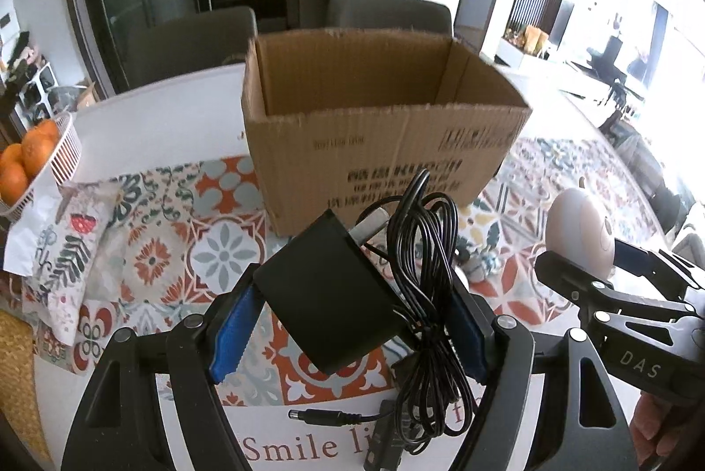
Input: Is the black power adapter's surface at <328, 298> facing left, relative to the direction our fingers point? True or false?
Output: True
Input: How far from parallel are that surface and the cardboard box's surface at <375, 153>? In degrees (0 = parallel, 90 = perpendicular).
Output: 74°
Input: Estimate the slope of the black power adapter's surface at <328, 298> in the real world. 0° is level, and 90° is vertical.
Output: 23°
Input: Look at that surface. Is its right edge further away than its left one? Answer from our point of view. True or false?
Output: False
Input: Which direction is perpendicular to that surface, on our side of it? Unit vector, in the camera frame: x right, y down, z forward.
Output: x=-0.10, y=-0.14, z=-0.99
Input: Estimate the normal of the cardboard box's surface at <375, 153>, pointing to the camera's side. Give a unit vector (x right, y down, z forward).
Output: x=0.20, y=0.88, z=-0.43
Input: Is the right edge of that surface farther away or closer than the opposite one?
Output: Farther away
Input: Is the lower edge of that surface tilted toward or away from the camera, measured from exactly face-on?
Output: Away
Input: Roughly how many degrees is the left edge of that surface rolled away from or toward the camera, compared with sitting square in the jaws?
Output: 11° toward
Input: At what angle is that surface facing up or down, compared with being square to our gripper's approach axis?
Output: 41° down
